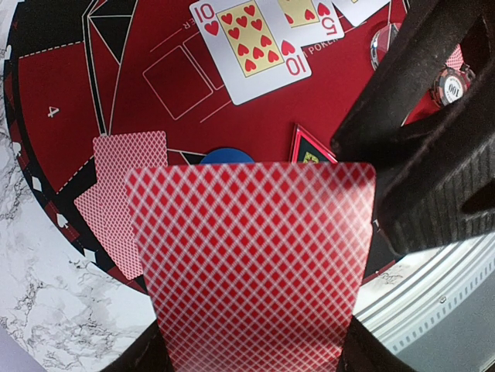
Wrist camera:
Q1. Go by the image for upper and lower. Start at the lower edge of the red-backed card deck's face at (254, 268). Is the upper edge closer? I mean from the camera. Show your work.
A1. Normal (right, down, forward): [-0.01, 0.25, -0.97]
Result: yes

